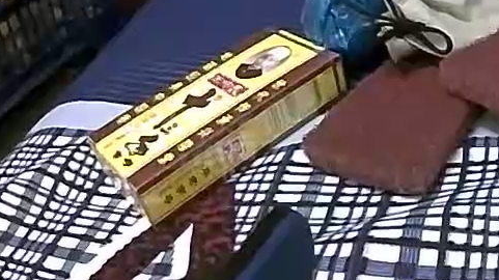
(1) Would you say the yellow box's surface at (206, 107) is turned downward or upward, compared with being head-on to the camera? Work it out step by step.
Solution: Normal (right, down, forward): x=-0.27, y=-0.78, z=-0.56
Result: up
